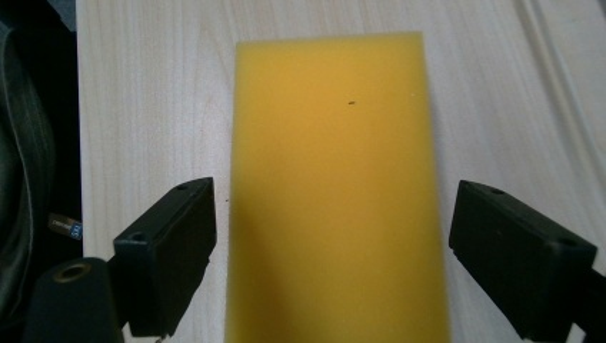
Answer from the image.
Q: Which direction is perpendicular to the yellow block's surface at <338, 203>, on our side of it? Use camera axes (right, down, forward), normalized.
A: x=-0.08, y=-0.20, z=-0.98
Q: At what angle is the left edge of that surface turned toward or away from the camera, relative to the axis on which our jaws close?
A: 5 degrees away
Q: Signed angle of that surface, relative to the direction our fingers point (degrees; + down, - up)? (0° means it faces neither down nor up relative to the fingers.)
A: -29
